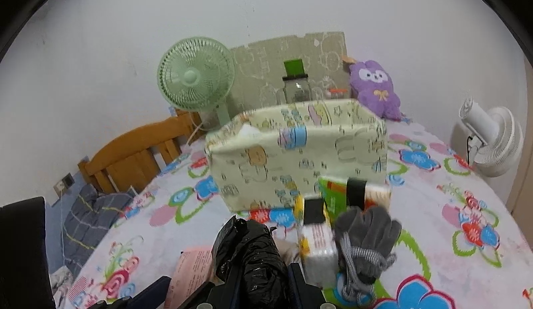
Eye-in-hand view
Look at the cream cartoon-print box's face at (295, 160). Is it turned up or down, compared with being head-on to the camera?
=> Down
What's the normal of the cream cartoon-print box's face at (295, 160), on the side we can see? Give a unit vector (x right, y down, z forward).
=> x=-0.14, y=0.44, z=-0.89
